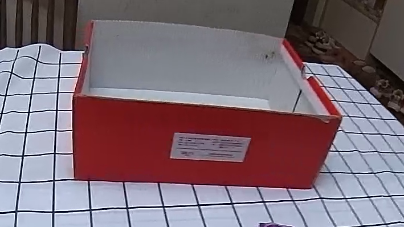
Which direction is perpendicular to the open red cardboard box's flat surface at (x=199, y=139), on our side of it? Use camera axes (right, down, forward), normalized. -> (0.13, 0.59, -0.80)
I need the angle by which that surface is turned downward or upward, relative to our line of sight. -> downward by 40 degrees
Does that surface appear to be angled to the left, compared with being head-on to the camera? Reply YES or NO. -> NO
